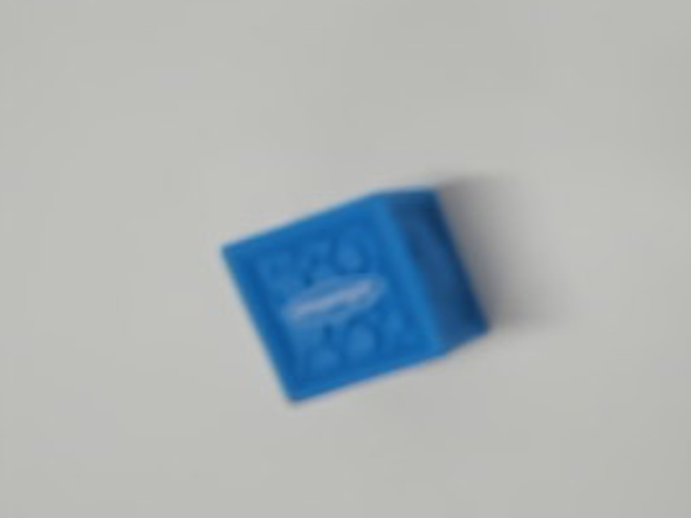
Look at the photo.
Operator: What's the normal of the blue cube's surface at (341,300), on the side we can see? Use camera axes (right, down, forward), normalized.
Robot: x=-0.36, y=0.07, z=-0.93
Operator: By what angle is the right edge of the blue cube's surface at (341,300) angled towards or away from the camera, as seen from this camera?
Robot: 21° towards
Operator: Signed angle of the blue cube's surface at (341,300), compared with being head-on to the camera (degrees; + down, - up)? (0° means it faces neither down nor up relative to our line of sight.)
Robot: 6
